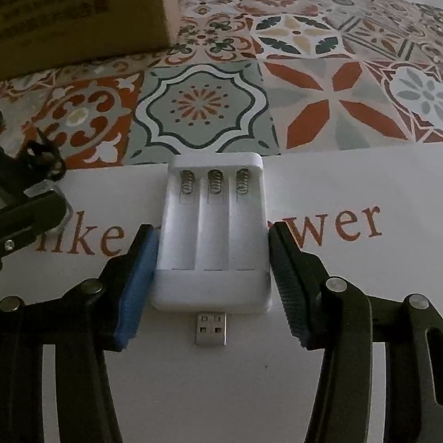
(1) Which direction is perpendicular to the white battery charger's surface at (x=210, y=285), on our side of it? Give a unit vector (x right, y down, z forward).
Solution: x=-0.05, y=-0.53, z=-0.84
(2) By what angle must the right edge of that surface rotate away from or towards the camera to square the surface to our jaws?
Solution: turn it away from the camera by 5°
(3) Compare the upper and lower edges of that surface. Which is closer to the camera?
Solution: the lower edge
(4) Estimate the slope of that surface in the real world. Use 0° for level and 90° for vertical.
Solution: 6°
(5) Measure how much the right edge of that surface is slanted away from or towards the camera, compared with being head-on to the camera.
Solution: towards the camera by 5°
